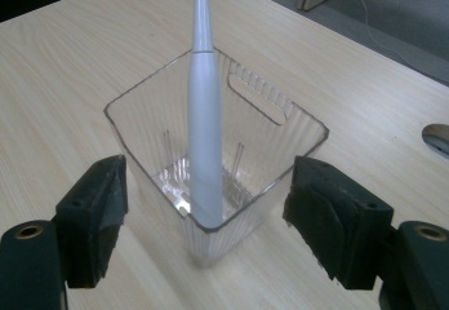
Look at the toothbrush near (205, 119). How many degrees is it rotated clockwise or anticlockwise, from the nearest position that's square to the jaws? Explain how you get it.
Ends: upper (202, 0); lower (207, 228)
Axis, lower to upper (right, down, forward): (-0.01, -0.99, -0.14)
Fingers: (-0.14, -0.31, 0.94)
Result: 2 degrees anticlockwise
